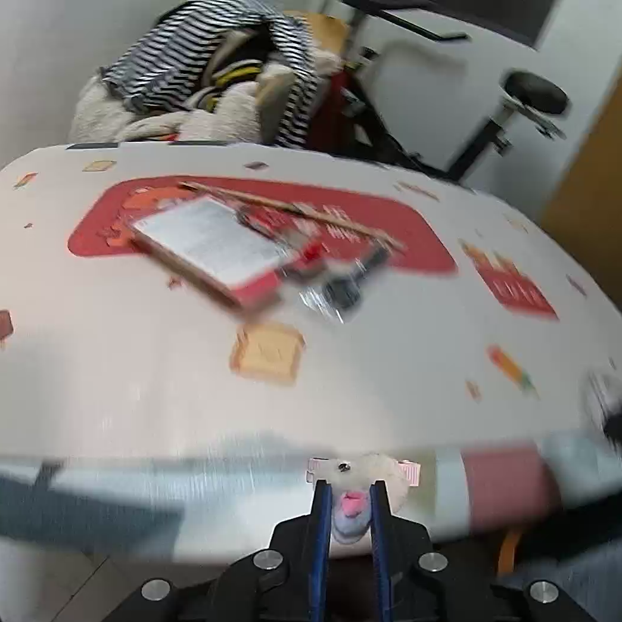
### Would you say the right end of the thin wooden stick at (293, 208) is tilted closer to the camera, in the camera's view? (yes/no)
yes

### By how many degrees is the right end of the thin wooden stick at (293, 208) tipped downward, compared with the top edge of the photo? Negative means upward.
15

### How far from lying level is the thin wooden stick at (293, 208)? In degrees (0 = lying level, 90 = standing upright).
1 deg

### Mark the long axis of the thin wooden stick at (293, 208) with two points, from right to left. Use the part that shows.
(406, 245) and (178, 183)

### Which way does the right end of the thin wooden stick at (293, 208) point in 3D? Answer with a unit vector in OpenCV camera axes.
[0.95, 0.31, -0.07]

